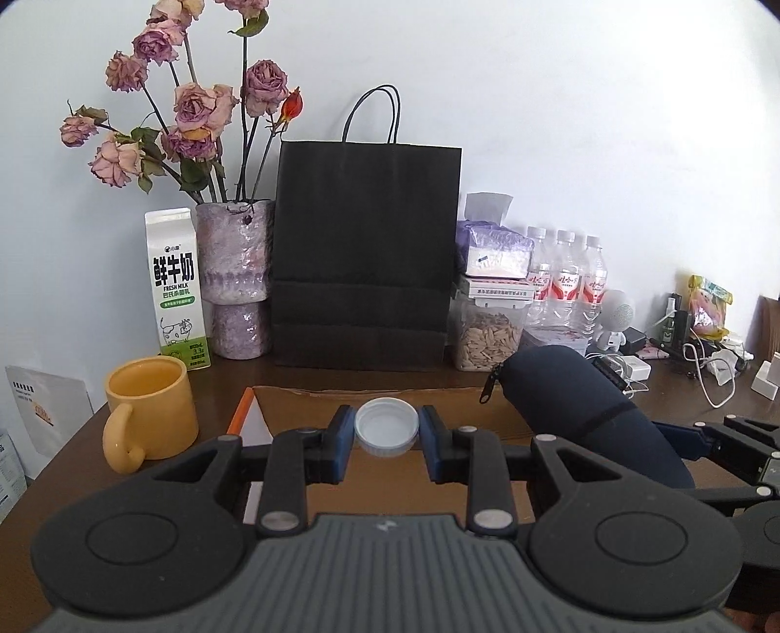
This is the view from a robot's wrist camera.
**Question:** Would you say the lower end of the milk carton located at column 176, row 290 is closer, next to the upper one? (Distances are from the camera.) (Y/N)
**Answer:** N

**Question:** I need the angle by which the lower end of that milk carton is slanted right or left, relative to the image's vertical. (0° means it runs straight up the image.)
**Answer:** right by 6 degrees

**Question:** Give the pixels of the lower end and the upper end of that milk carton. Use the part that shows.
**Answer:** column 187, row 371 and column 171, row 208

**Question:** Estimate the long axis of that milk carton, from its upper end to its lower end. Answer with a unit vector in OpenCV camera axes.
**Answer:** x=-0.03, y=0.96, z=0.29

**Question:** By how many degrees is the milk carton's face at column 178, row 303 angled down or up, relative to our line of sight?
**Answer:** down by 13 degrees

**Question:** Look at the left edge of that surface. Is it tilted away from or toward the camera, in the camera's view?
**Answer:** toward

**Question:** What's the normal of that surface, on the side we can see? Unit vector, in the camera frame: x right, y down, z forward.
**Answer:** x=0.65, y=0.26, z=-0.72

